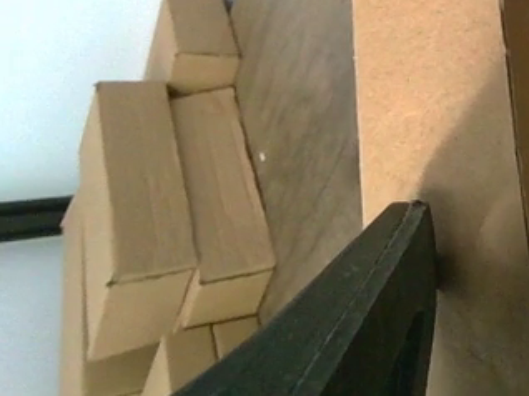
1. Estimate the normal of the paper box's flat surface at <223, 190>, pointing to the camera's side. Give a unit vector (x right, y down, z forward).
[0.14, -0.60, -0.78]
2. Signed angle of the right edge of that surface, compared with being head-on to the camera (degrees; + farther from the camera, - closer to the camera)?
8
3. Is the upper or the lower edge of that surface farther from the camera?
the upper edge
